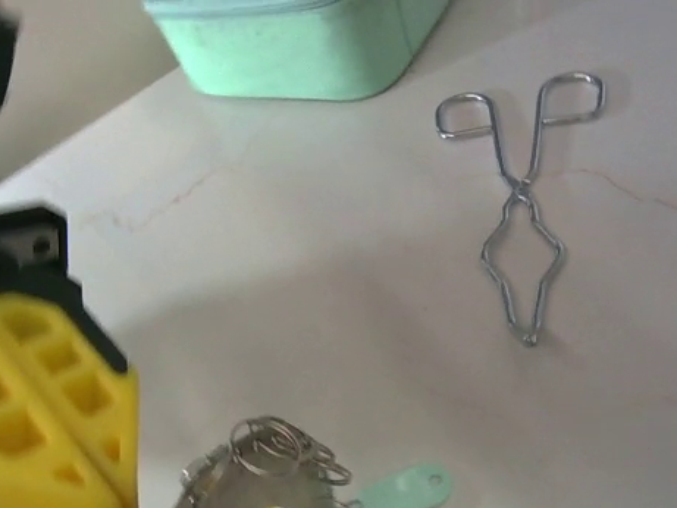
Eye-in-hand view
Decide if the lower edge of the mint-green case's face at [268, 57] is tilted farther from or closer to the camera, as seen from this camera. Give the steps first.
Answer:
Normal (right, down, forward): [-0.47, 0.74, -0.48]
Result: farther
